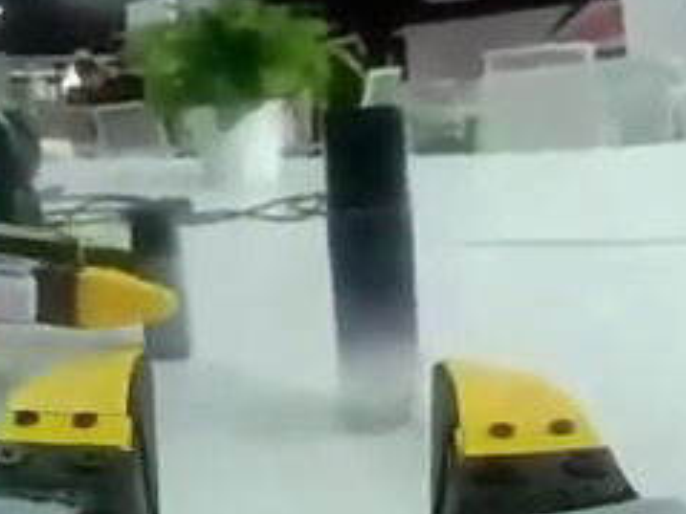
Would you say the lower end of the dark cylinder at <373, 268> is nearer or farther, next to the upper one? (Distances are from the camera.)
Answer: farther
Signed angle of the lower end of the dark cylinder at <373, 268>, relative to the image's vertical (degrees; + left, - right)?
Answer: -5
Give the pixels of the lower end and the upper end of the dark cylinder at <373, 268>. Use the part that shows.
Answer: <384, 427> and <359, 109>
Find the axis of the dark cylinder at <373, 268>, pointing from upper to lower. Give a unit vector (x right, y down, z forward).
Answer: [0.09, 0.97, 0.23]
